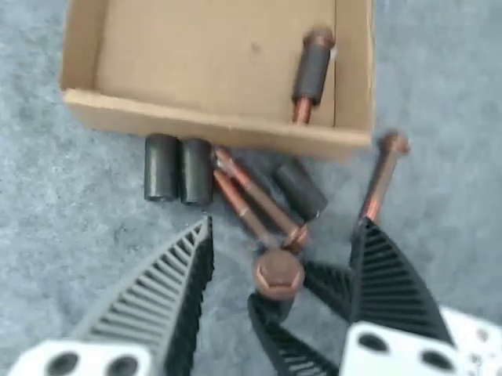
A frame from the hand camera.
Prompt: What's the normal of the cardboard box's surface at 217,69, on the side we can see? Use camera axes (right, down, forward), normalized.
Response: (0.22, -0.19, -0.96)

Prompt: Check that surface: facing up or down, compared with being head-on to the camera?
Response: up

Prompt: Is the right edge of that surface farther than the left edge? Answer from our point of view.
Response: yes

